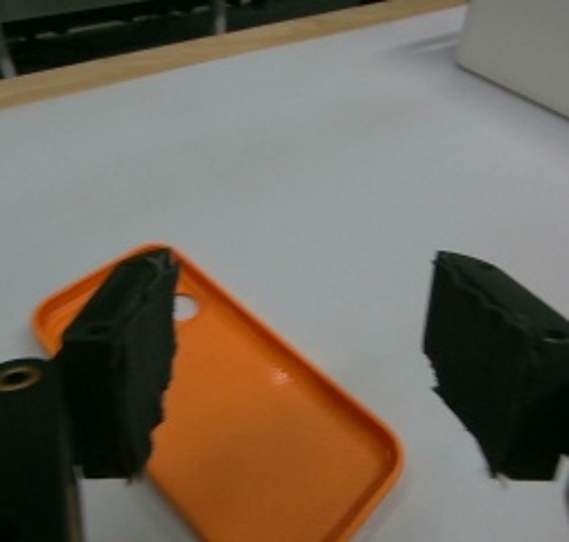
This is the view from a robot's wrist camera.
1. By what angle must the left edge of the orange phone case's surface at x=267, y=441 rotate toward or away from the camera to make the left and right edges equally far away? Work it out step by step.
Normal (right, down, forward): (0.09, -0.70, -0.71)
Result: Turn it 4 deg away from the camera
